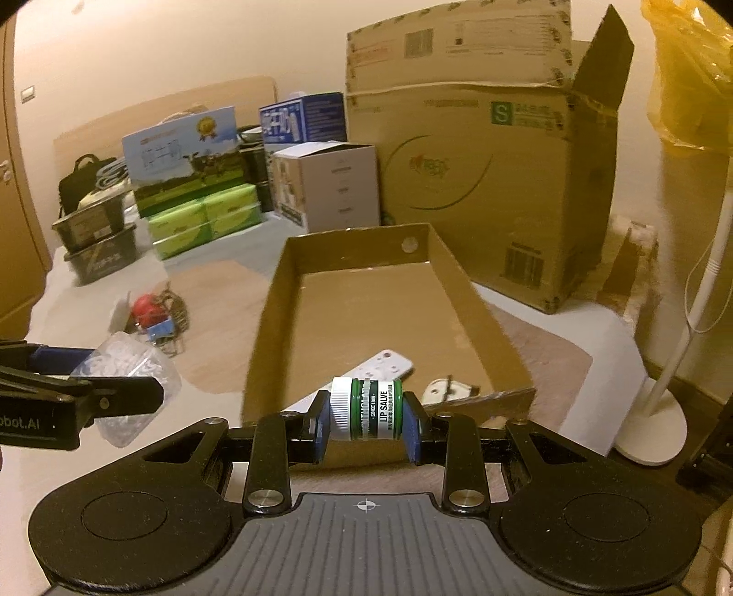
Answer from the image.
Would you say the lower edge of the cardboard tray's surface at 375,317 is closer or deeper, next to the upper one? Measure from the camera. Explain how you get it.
Normal (right, down, forward): (-0.07, -0.84, -0.53)
Result: Closer

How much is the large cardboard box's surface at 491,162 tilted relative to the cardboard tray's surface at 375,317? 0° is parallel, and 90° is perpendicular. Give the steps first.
Normal (right, down, forward): (-0.77, 0.36, -0.52)
Other normal: (-0.07, -0.84, -0.53)
Result: 88 degrees

